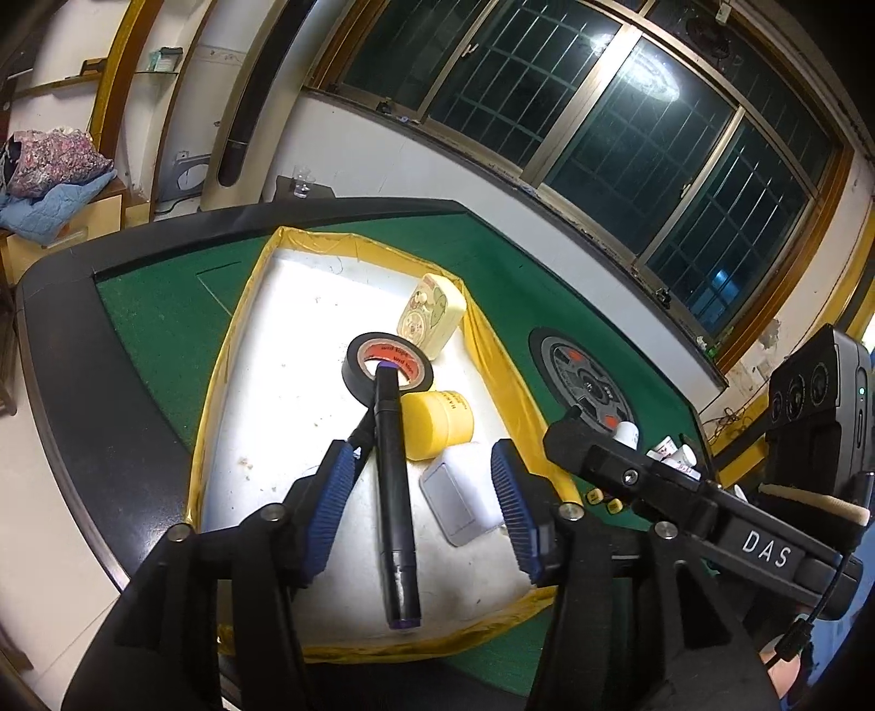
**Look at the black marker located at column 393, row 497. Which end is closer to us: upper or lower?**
the lower end

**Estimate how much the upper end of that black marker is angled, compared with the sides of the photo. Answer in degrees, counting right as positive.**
-4

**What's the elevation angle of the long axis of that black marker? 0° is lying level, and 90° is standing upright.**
7°

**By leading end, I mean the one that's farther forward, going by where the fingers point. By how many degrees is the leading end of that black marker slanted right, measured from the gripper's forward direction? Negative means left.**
-6

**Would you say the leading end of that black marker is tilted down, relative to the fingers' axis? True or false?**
false

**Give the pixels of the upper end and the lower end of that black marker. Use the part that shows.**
column 386, row 363 and column 405, row 628

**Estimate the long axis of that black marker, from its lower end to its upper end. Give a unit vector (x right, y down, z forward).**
(-0.13, -0.76, 0.64)

